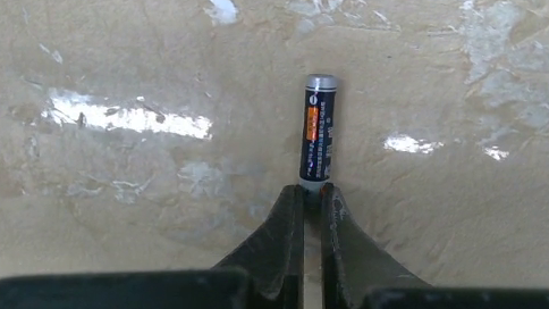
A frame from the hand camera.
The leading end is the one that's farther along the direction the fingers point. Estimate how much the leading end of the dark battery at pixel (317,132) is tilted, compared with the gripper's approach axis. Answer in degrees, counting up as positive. 56
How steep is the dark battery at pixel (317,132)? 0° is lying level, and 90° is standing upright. 2 degrees
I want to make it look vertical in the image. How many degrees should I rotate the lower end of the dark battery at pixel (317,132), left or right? turn it 4 degrees right
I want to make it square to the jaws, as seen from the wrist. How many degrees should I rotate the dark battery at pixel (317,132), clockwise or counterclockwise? turn it 4 degrees counterclockwise
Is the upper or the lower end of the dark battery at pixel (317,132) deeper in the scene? the lower end
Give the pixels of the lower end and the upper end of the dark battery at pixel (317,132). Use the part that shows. (314,190) and (321,74)
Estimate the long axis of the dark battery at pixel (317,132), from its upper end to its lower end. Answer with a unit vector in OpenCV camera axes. (-0.03, 0.95, 0.30)
